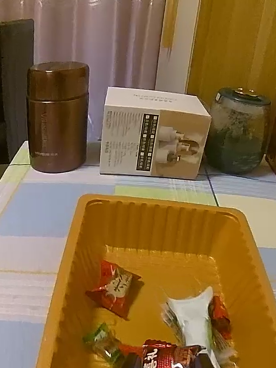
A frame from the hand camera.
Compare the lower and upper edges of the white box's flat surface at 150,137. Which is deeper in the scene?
The lower edge.
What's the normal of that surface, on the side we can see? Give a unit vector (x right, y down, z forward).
x=0.04, y=0.47, z=-0.88
